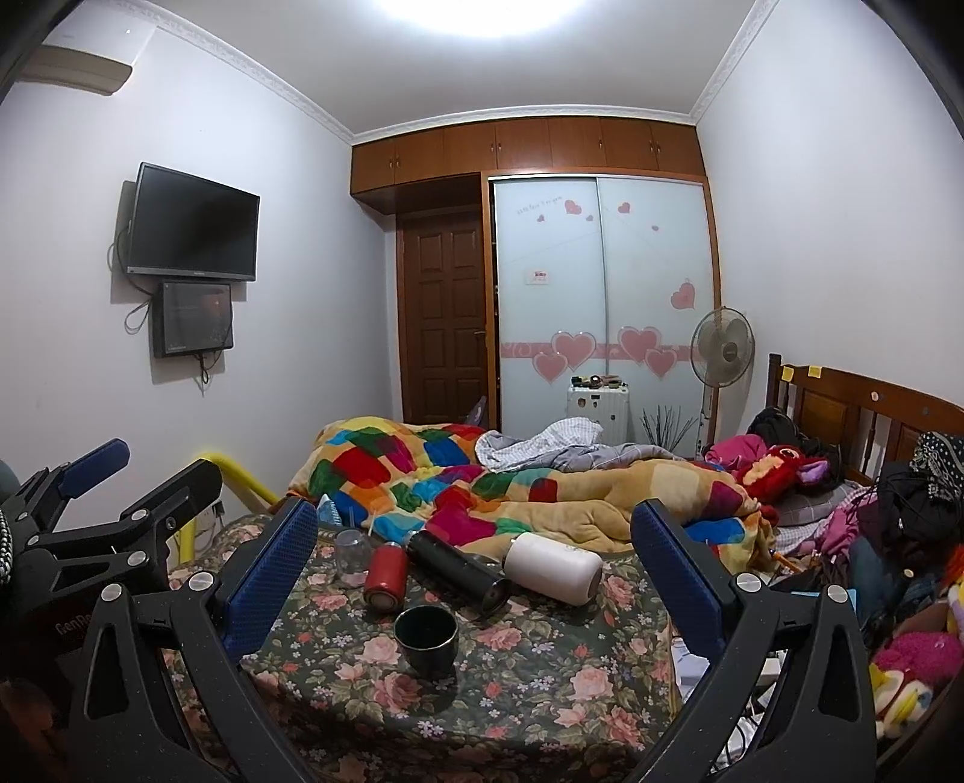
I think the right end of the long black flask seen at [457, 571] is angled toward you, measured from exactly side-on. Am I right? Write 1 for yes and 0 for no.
1
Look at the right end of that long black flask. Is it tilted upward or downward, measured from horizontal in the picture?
down
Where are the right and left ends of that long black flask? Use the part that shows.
[504, 603] and [411, 536]
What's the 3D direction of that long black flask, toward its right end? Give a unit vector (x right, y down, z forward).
(0.68, 0.15, -0.72)
